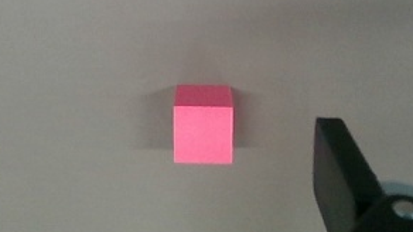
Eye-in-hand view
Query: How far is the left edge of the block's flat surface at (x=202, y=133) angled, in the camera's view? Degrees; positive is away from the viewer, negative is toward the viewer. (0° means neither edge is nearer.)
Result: 0
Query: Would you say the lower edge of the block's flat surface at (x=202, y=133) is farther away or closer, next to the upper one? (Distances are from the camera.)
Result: farther away
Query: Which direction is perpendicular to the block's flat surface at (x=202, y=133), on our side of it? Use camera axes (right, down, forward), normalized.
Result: [0.01, 0.40, -0.92]
